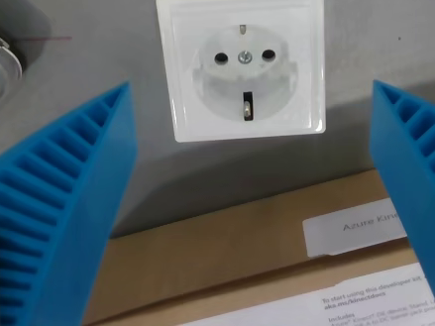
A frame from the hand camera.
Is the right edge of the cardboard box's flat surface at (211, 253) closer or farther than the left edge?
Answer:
Closer
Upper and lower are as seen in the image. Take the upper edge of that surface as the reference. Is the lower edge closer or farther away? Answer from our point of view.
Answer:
Closer
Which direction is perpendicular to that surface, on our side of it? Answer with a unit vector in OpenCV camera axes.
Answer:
x=-0.33, y=-0.84, z=-0.44
